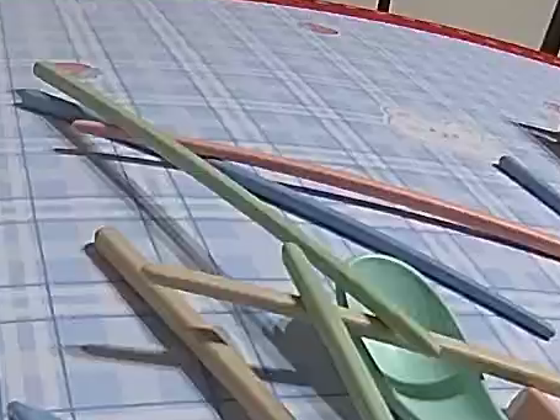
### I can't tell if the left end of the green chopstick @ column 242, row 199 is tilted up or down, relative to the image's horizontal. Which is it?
Up

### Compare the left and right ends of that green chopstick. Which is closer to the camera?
The right end

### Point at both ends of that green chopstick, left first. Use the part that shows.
column 34, row 63 and column 439, row 353

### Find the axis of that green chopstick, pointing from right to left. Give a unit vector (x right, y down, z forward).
x=-0.60, y=-0.43, z=0.68

